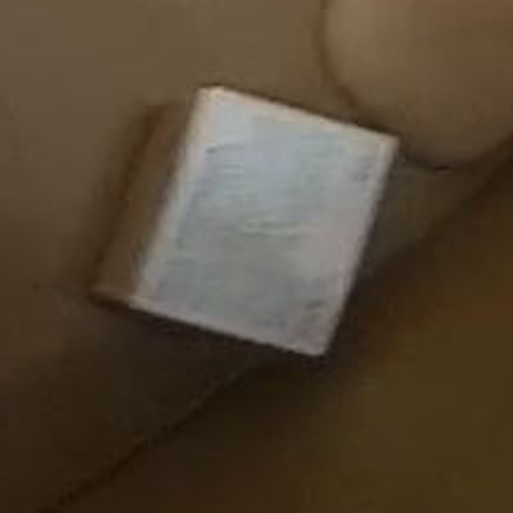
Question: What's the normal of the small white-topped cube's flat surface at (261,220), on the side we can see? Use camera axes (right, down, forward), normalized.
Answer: [0.13, 0.10, -0.99]

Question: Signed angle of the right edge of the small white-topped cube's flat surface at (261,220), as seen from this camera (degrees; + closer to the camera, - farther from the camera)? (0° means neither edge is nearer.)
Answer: -8

